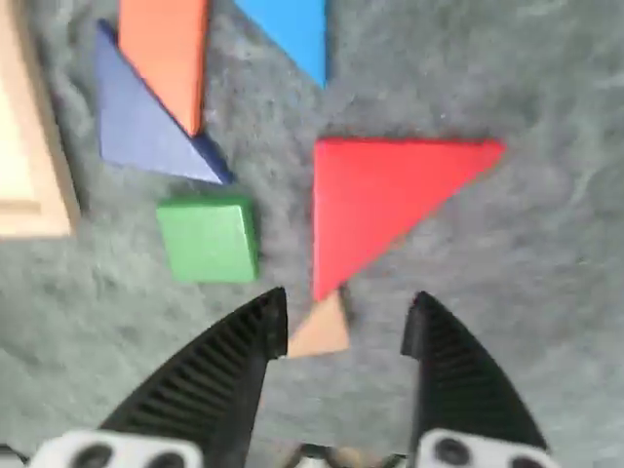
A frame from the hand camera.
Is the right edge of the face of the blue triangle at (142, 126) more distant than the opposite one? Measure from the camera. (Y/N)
N
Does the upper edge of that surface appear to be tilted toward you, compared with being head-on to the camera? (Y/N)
Y
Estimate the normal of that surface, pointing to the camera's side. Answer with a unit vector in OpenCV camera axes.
(-0.07, 0.46, -0.88)
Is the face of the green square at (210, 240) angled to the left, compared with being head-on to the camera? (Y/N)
Y
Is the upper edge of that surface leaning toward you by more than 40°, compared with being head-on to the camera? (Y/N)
N
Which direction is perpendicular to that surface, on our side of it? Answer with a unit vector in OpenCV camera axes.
(-0.14, 0.46, -0.88)
